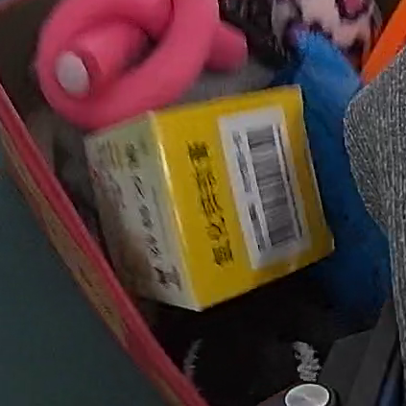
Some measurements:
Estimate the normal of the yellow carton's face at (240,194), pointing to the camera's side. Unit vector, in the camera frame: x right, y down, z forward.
x=0.51, y=-0.06, z=-0.86
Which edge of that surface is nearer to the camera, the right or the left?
Left
